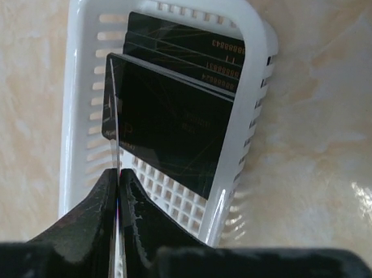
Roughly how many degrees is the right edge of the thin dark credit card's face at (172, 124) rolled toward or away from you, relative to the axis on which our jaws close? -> toward by 44 degrees
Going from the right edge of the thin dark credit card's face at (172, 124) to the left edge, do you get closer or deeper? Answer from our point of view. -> deeper
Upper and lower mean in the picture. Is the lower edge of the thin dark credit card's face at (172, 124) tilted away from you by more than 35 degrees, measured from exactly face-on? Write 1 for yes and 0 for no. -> 0
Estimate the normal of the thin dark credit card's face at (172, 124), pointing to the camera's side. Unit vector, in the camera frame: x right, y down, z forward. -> x=-0.58, y=0.28, z=-0.77
